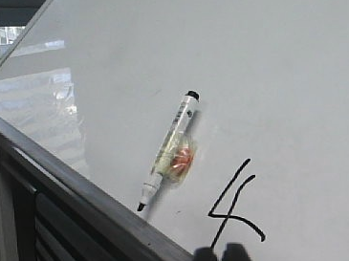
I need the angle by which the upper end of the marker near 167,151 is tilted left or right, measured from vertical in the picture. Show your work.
Ends: upper 195,92; lower 139,211
Result: 25° right.
